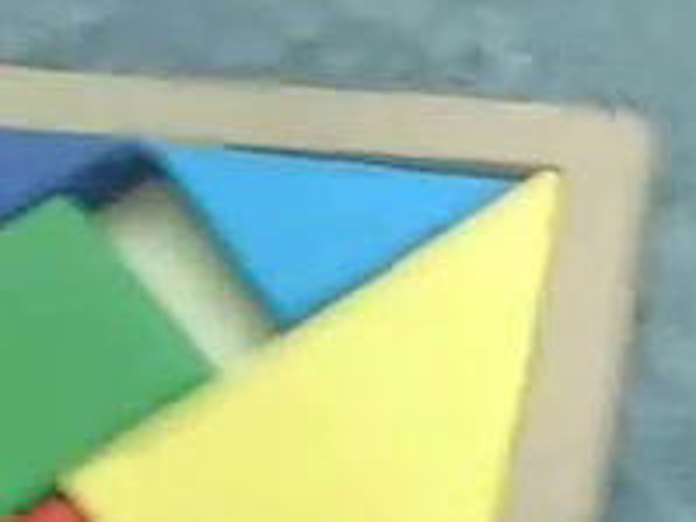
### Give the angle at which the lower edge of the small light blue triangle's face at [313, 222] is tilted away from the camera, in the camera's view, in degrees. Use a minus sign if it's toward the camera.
-32

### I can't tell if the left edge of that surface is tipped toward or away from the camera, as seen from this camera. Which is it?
away

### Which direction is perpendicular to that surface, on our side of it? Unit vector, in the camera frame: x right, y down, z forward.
x=-0.26, y=-0.50, z=-0.83

